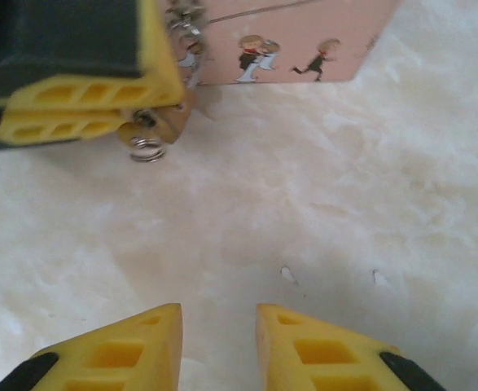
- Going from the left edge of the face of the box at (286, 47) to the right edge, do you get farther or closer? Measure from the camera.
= farther
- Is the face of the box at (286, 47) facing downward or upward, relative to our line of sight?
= downward
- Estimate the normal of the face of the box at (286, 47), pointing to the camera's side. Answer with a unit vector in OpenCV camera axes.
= [0.12, 0.94, -0.34]
